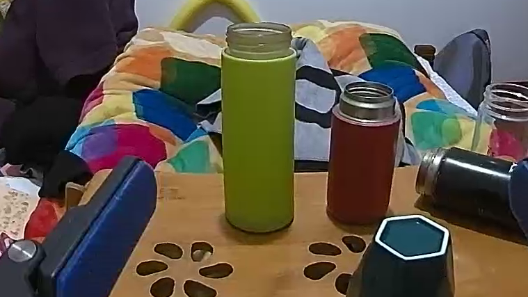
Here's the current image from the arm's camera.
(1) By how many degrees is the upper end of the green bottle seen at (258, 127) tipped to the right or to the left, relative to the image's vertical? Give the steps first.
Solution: Ends: upper (262, 22); lower (257, 232)
Result: to the right by 1 degree
